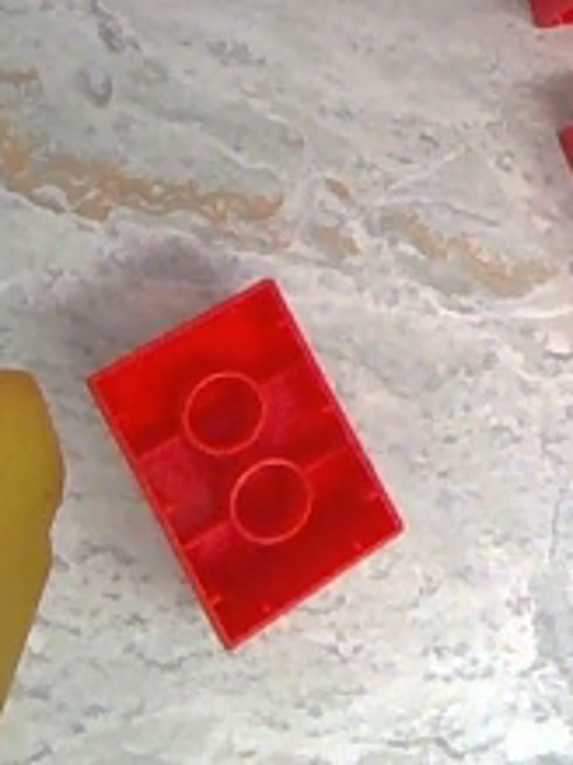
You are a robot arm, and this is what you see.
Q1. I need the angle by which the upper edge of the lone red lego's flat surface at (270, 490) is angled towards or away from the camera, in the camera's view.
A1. towards by 3°

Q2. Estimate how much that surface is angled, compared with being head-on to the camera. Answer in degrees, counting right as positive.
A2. -1

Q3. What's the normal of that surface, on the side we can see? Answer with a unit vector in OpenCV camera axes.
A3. [-0.01, -0.01, -1.00]

